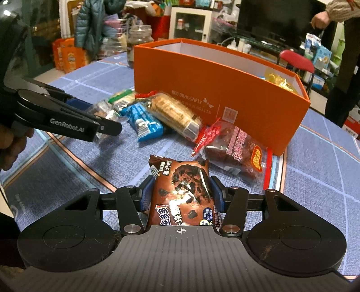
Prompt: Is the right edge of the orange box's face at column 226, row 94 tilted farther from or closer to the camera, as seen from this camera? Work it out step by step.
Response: Normal (right, down, forward): (-0.49, 0.58, -0.65)
Result: Closer.

